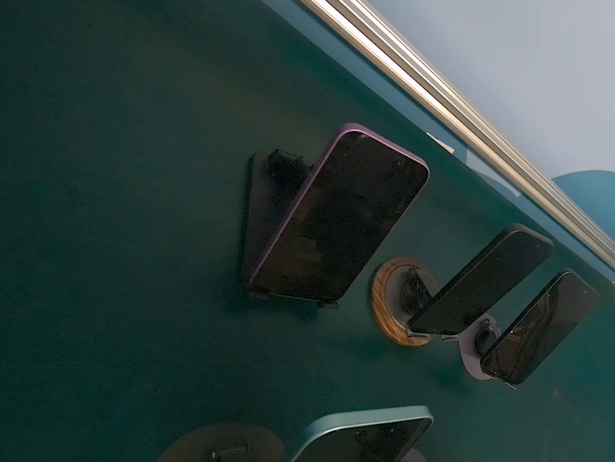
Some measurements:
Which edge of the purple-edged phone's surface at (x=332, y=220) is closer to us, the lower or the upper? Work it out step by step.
Normal (right, down, forward): (0.11, 0.66, -0.75)
Result: Upper.
